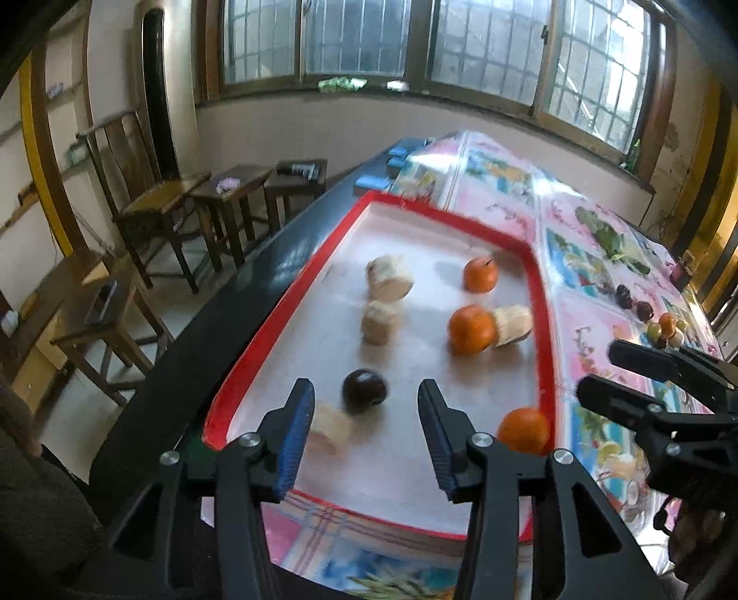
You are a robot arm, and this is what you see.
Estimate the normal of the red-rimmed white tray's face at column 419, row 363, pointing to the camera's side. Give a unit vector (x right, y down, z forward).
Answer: x=0.10, y=-0.67, z=-0.74
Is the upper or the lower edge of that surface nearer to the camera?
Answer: Lower
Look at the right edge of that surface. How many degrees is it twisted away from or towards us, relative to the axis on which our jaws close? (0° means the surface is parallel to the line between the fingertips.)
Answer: 4° away
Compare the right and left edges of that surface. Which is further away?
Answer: Right
